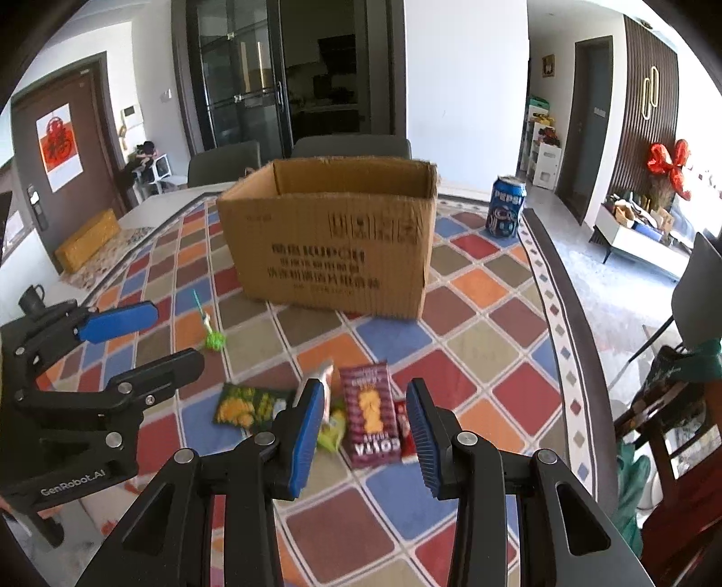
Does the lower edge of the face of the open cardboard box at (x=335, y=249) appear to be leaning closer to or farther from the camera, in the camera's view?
farther

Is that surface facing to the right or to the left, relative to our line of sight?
left

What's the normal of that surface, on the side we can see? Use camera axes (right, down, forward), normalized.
x=-0.23, y=0.67, z=-0.71

